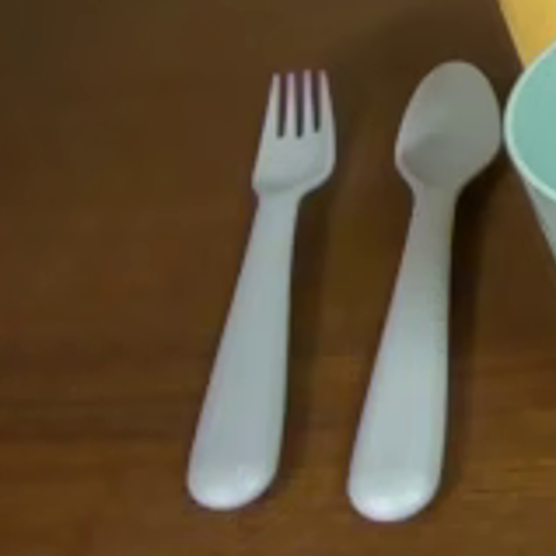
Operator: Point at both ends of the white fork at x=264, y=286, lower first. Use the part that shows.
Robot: x=218, y=509 and x=310, y=72
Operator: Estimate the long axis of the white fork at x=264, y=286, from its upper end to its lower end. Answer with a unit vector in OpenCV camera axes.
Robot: [-0.13, 0.72, -0.68]
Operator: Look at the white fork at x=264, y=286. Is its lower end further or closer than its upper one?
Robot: closer
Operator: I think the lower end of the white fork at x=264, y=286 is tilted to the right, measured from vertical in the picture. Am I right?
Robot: no
